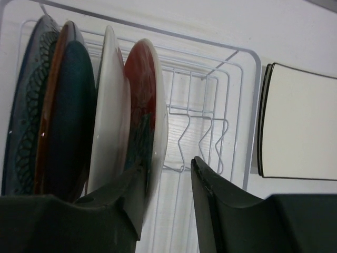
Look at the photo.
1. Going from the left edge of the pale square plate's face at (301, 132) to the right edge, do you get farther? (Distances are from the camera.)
yes
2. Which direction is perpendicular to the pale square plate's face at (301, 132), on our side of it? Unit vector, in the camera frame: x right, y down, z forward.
[0.25, 0.03, -0.97]
